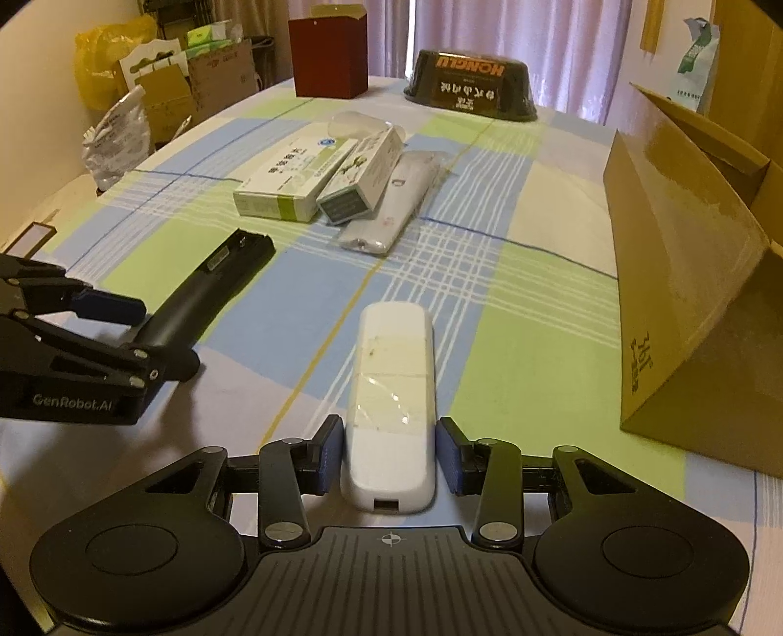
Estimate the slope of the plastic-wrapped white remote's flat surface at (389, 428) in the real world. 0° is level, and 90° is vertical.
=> 3 degrees
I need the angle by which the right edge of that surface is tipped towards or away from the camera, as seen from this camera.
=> 1 degree towards
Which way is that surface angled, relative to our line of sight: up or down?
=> Up
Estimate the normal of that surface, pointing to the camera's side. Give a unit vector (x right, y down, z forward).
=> [-0.02, -0.67, -0.74]
